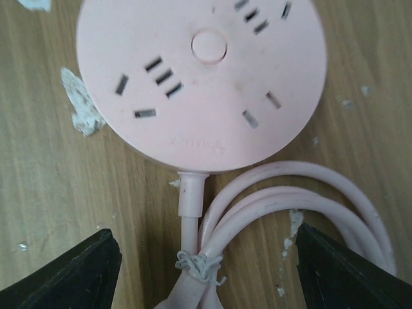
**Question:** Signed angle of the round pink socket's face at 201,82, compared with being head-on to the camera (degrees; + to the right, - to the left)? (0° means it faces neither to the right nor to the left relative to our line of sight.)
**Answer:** 8

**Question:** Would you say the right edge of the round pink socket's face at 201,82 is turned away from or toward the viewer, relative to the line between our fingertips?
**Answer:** away

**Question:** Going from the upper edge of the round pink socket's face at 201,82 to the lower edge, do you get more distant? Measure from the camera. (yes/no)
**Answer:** no

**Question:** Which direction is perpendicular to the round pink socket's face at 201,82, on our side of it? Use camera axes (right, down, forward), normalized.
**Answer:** [0.15, -0.10, -0.98]

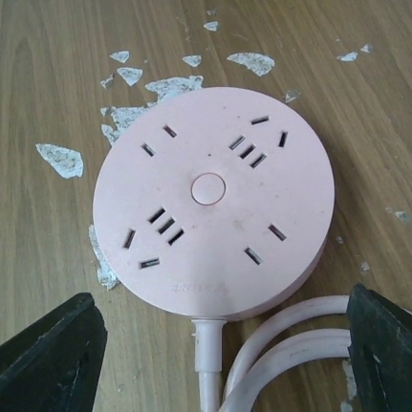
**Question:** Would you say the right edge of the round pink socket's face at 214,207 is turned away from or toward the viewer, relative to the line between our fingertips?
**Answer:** toward

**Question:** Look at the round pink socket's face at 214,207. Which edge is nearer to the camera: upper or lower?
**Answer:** lower

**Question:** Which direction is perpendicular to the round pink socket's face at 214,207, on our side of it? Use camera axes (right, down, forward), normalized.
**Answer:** [-0.19, -0.33, -0.92]

